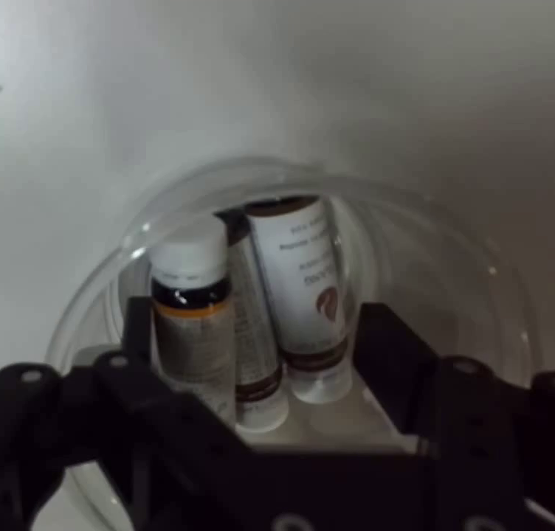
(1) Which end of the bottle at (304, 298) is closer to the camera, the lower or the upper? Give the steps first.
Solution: Ends: lower (324, 403); upper (284, 197)
Axis, upper to lower (right, down, forward): (0.18, 0.89, 0.42)
Result: Upper
